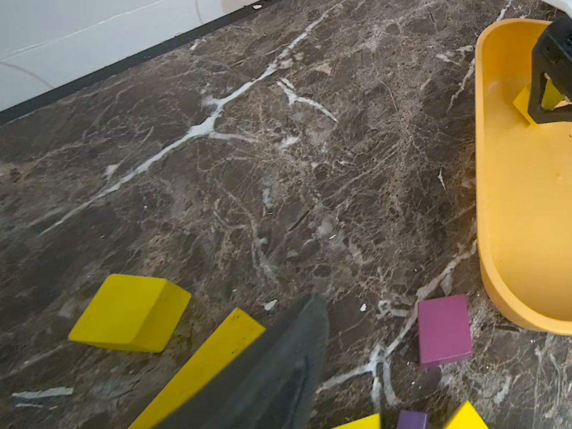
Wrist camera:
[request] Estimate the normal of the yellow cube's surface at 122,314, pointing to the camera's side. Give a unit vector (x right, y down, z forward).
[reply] [-0.25, -0.40, -0.88]
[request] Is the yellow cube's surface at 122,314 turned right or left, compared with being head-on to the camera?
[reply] left
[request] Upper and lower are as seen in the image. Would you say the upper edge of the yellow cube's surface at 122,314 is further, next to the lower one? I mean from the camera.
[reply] yes
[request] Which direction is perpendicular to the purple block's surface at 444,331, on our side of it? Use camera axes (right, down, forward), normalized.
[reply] [-0.28, -0.41, -0.87]
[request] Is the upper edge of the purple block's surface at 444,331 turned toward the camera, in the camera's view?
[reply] no
